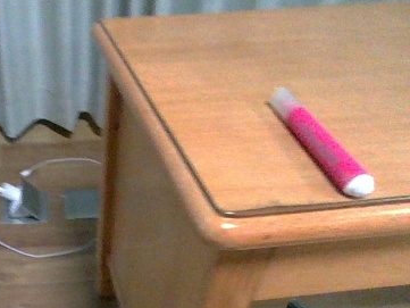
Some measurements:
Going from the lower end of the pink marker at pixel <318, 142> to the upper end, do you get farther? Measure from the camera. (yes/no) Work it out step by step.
Ends: upper <273, 91>; lower <366, 195>
Axis, lower to upper (right, down, forward): x=-0.24, y=-0.50, z=0.84
Result: Yes.
